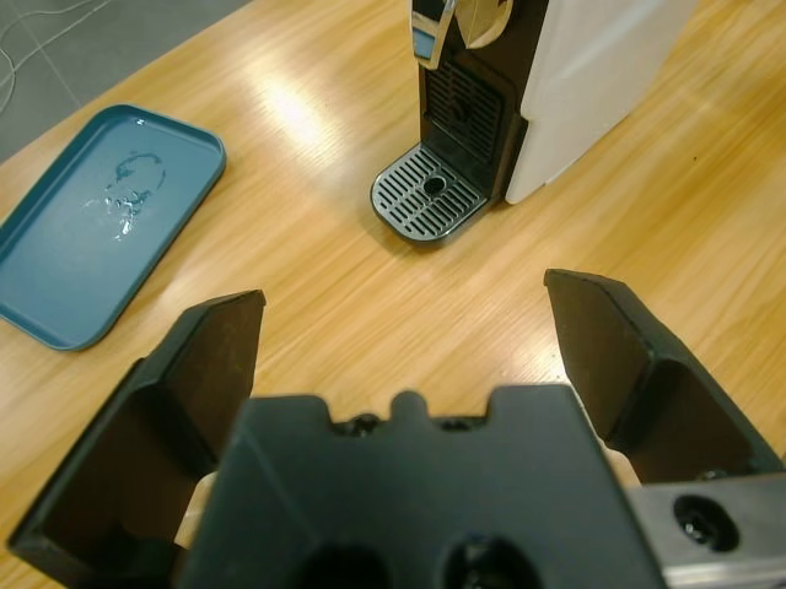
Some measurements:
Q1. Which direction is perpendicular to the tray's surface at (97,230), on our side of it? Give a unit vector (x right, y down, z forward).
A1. x=-0.07, y=-0.37, z=-0.93

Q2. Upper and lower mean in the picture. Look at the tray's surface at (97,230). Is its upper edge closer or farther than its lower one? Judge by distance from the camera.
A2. farther

